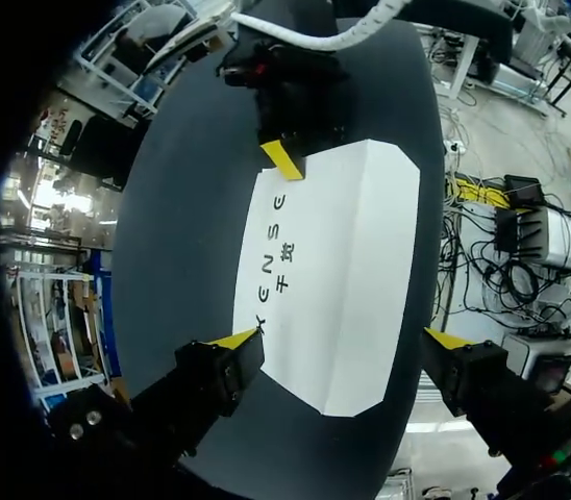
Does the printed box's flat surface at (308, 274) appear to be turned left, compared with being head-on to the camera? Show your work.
Normal (right, down, forward): x=-0.76, y=-0.17, z=-0.62
Result: yes
